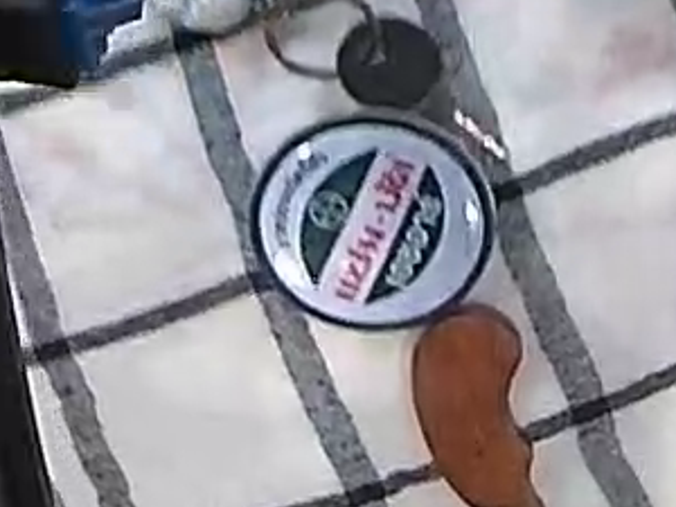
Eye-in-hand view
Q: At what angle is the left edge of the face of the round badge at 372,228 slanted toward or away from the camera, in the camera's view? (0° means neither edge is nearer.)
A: Away by 1°
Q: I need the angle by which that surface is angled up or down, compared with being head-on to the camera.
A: Down by 8°
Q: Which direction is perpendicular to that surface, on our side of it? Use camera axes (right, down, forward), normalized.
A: (-0.04, 0.16, -0.99)
